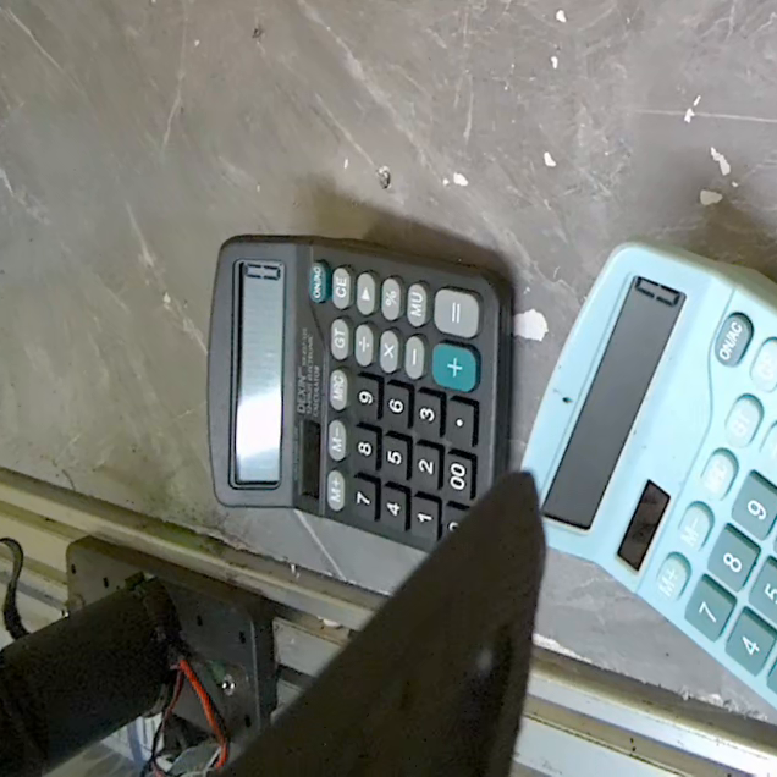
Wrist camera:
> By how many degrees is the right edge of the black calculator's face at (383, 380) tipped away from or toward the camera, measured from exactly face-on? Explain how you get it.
Normal (right, down, forward): x=-0.69, y=0.31, z=-0.66
Result: toward the camera by 46°
